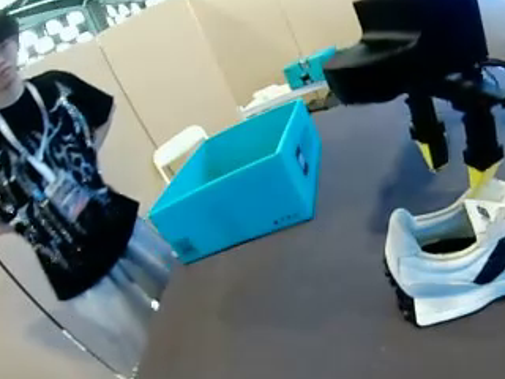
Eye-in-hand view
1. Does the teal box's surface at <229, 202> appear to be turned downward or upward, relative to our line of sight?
Down
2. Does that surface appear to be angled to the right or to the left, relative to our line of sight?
Left
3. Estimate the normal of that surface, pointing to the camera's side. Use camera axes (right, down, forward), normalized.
x=-0.17, y=0.52, z=-0.84
